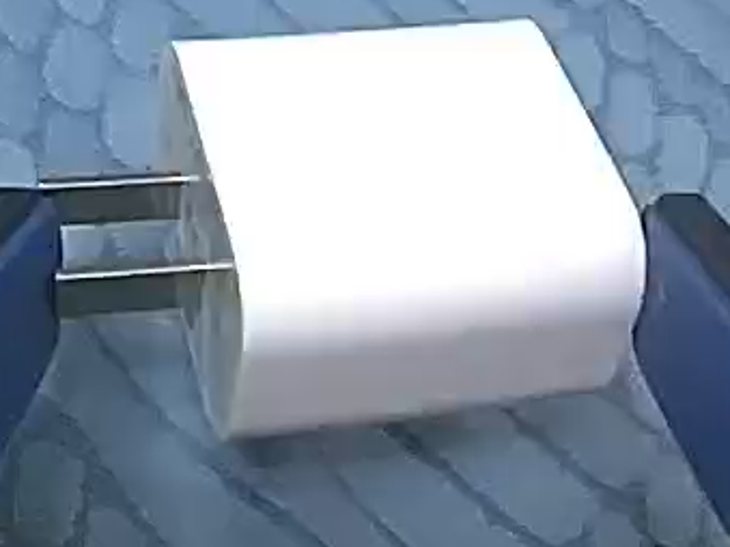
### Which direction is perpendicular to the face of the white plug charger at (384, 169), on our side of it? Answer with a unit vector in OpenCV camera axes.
(0.13, -0.58, -0.81)

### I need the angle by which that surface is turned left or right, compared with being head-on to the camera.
Right by 10 degrees

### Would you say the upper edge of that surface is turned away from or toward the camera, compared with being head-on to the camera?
Away

